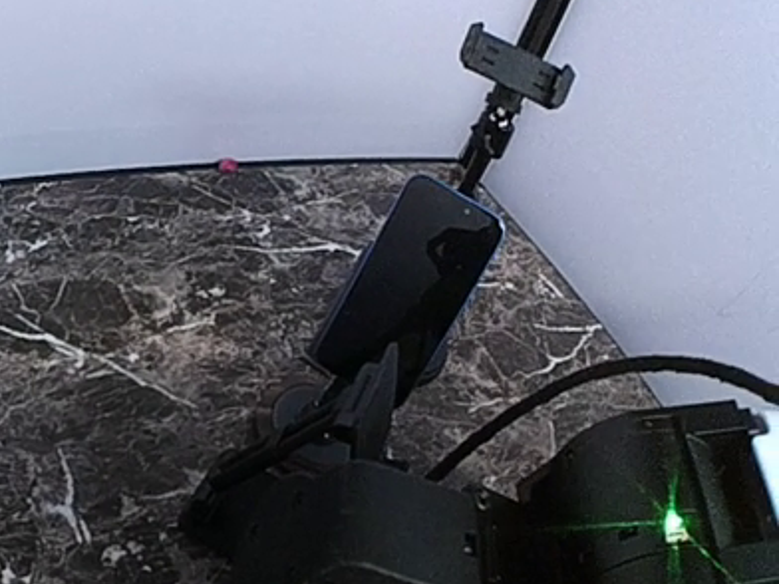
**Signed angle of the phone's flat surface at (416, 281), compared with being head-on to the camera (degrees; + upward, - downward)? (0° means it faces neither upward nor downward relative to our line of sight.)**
-8

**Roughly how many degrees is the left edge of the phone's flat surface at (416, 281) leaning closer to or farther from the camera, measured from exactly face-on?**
Farther from the camera by 7°

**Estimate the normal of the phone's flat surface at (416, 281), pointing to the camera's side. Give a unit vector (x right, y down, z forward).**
[-0.16, 0.16, -0.97]

